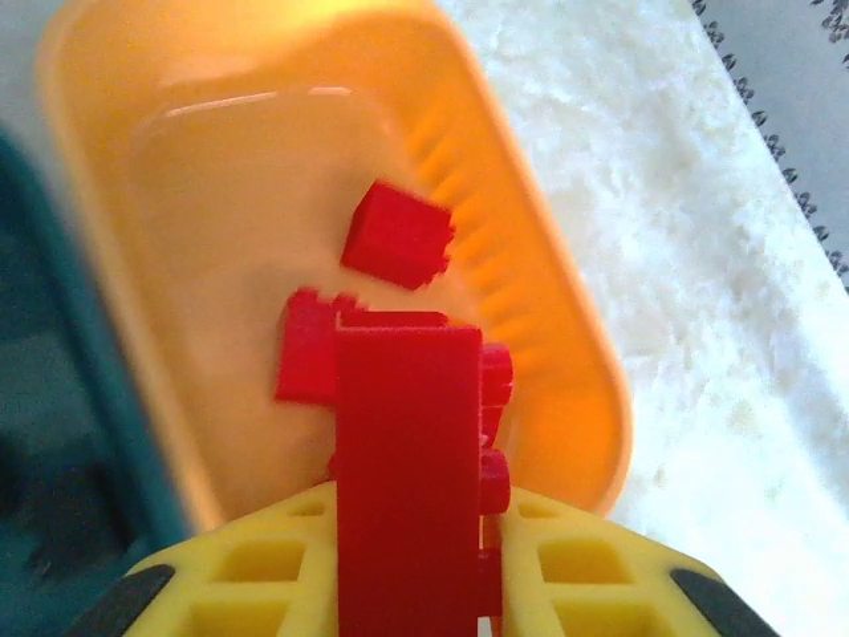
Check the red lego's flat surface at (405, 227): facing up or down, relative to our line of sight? Up.
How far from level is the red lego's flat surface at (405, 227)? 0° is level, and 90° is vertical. 4 degrees.
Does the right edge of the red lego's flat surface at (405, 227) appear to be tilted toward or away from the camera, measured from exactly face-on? Away.
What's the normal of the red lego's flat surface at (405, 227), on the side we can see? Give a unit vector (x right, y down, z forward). x=0.38, y=-0.19, z=-0.90
